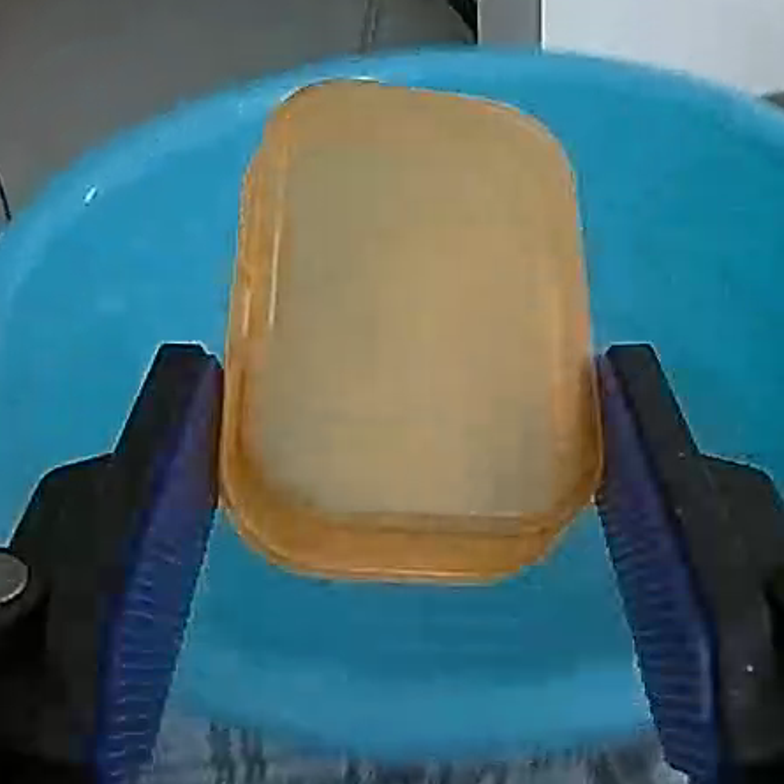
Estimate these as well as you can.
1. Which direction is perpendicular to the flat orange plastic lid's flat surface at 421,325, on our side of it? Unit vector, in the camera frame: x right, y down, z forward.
(0.18, -0.39, -0.90)
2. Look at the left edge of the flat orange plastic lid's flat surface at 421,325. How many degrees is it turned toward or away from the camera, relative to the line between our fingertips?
Toward the camera by 10°.
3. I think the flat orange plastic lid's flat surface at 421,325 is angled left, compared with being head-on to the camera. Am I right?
No.
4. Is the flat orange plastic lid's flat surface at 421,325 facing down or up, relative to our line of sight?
Up.
